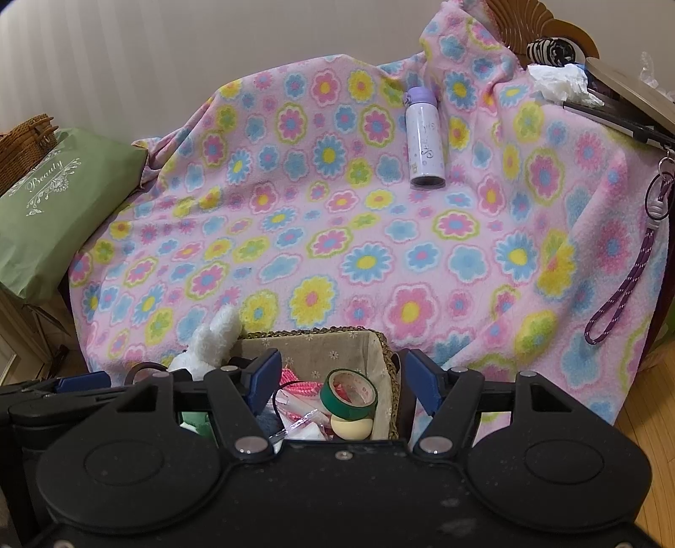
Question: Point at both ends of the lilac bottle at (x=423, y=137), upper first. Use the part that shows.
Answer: (x=418, y=86) and (x=426, y=187)

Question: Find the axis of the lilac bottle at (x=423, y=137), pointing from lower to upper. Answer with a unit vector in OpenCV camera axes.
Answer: [0.02, -1.00, 0.05]

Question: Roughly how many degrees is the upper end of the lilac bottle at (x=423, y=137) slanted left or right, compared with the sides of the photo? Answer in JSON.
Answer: {"direction": "left", "degrees": 5}

